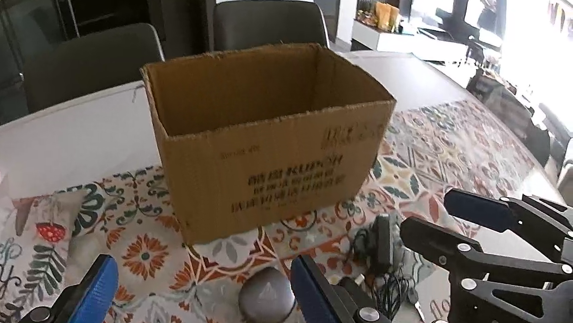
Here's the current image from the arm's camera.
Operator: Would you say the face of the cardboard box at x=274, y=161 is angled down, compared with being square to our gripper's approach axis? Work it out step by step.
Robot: Normal (right, down, forward): [0.43, 0.67, -0.61]
Fingers: [-0.29, -0.18, 0.94]
Result: yes
